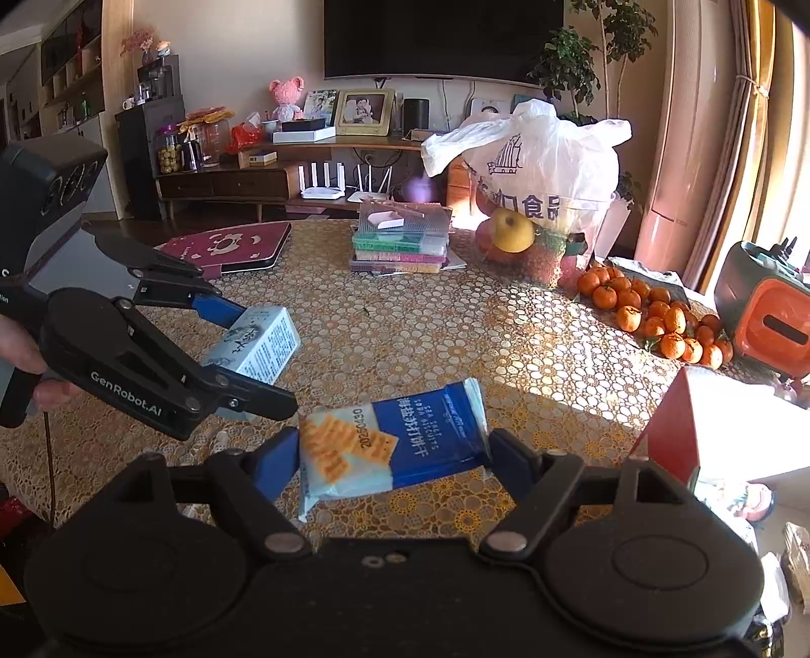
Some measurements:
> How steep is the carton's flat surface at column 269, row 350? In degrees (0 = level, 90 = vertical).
75°.
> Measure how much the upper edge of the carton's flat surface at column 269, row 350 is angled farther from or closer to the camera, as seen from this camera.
Farther from the camera by 6°.
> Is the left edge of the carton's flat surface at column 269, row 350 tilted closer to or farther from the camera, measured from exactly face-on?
Closer to the camera.
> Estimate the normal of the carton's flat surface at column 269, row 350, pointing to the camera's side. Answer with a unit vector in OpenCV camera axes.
(0.95, -0.09, -0.29)
